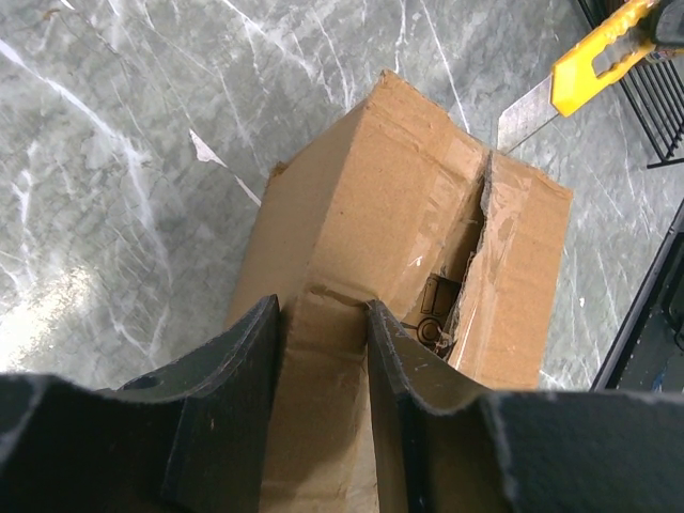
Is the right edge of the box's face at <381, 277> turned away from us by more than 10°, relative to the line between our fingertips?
Yes.

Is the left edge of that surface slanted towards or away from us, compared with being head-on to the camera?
Towards us.

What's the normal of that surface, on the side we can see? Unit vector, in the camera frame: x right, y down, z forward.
(0.42, -0.02, -0.91)

